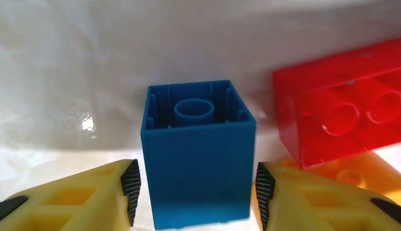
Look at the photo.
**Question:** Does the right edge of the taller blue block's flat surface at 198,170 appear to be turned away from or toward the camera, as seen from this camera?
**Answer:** away from the camera

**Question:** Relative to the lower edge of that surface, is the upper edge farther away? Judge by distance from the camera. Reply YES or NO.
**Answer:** NO

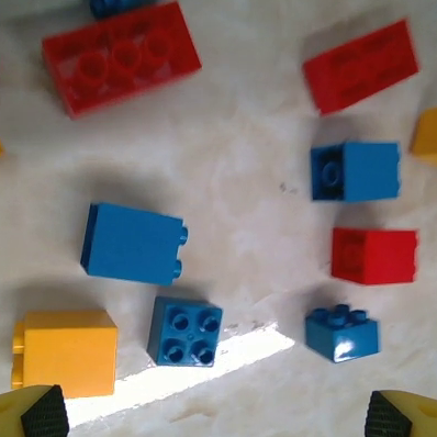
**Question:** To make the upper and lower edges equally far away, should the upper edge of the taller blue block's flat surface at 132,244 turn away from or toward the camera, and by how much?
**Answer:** turn it 4° away from the camera

